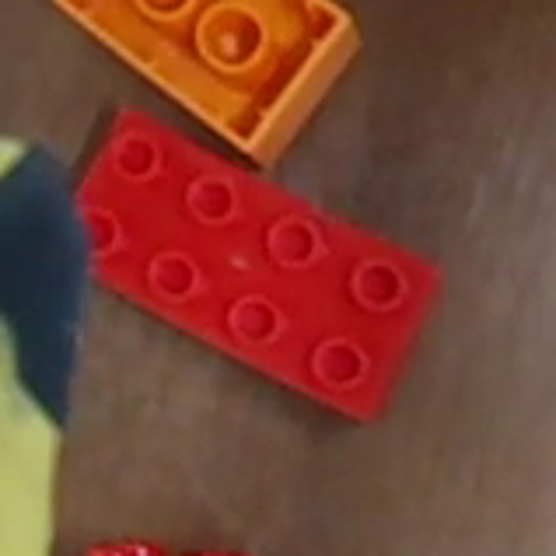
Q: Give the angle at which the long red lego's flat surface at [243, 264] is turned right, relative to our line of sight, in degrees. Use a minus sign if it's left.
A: -9
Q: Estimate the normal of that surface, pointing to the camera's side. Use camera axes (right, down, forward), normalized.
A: (-0.13, -0.07, -0.99)
